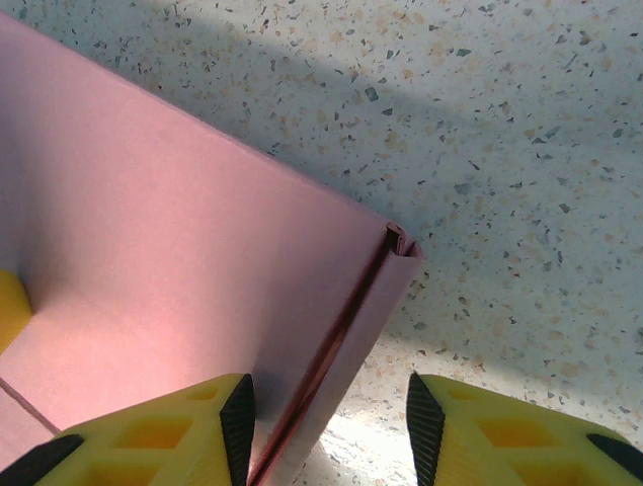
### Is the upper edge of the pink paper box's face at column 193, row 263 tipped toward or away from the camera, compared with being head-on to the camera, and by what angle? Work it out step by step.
Normal (right, down, forward): x=-0.30, y=0.03, z=-0.95
Result: 5 deg toward the camera

